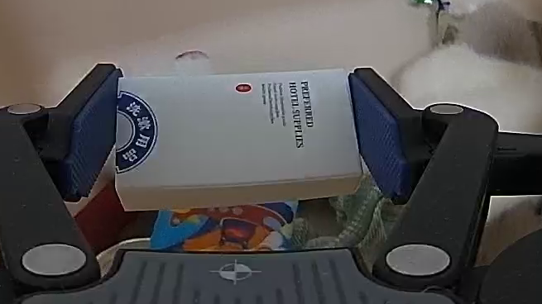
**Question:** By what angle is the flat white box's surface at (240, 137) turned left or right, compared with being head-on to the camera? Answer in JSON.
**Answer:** {"direction": "right", "degrees": 2}

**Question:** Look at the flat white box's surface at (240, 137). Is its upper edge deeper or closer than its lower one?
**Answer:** Deeper

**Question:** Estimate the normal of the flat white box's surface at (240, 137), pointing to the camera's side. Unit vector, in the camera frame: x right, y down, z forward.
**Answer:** (0.09, -0.23, -0.97)

